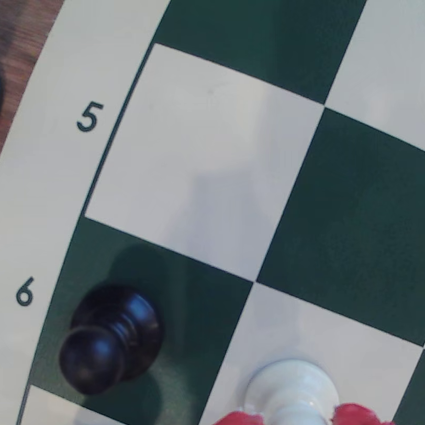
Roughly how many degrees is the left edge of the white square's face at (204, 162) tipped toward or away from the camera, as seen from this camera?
Away by 3°.

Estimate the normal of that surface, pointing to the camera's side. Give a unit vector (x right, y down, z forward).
[-0.04, 0.01, -1.00]

